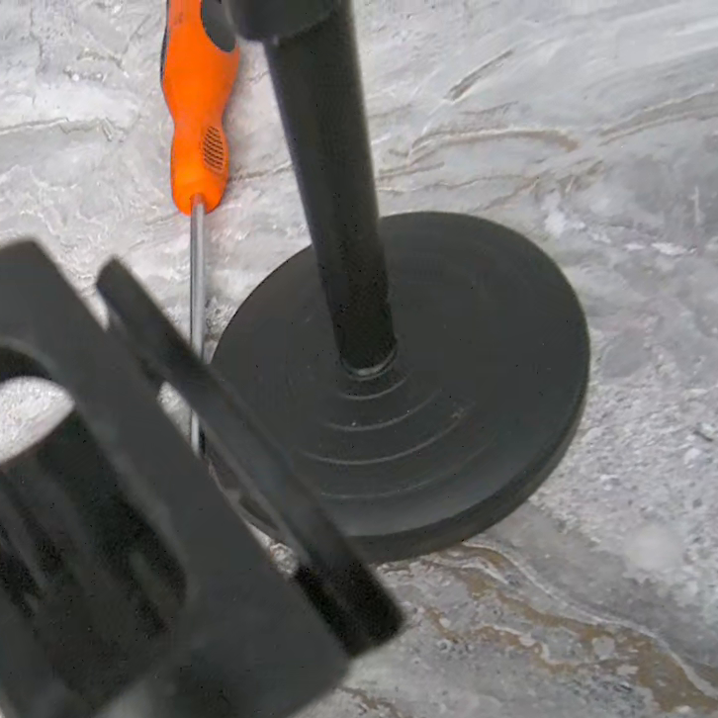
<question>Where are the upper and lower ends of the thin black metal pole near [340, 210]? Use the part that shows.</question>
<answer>[305, 18] and [368, 374]</answer>
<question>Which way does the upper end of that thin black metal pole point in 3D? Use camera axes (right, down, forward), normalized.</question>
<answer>(-0.12, -0.49, -0.86)</answer>
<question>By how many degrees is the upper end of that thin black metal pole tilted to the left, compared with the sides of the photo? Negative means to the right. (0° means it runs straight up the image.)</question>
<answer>10</answer>
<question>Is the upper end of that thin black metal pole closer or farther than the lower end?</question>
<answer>Closer.</answer>
